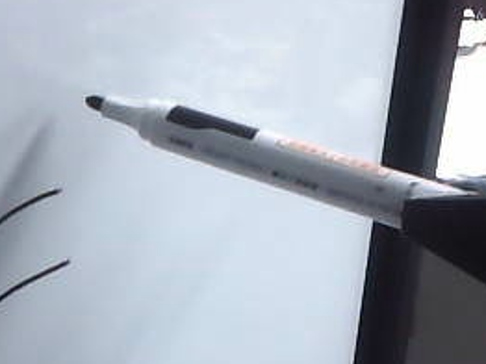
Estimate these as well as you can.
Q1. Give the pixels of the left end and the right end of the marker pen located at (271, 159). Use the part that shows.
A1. (85, 100) and (454, 218)

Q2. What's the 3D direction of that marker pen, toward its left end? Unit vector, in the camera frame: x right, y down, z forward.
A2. [-0.91, -0.30, 0.29]

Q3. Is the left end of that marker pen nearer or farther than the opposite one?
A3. farther

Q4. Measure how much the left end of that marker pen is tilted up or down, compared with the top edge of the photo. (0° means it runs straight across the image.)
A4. 18° up

